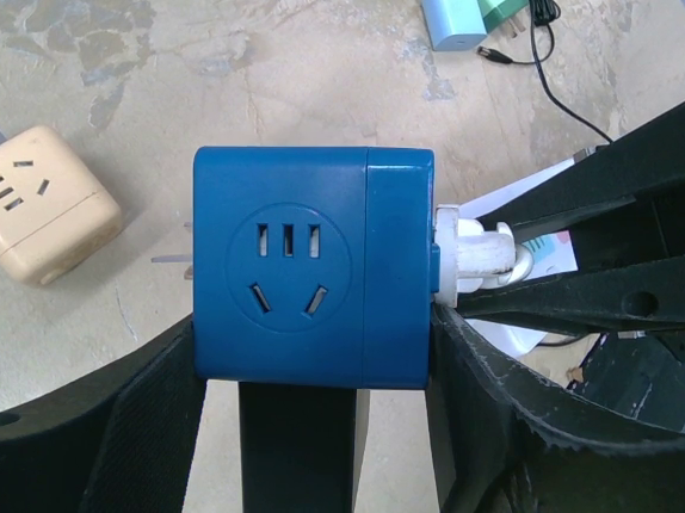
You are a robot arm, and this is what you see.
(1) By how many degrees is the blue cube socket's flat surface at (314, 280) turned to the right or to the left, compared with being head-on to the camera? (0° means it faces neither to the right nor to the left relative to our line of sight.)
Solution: To the left by 9°
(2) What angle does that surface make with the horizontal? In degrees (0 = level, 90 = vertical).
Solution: 31°
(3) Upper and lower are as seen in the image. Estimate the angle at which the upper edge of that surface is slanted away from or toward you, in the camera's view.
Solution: Toward me by 7°
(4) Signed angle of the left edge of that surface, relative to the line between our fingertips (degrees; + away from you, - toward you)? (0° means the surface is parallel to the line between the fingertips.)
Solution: 6
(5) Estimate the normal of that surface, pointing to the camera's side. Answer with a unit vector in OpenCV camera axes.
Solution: x=-0.11, y=0.08, z=-0.99
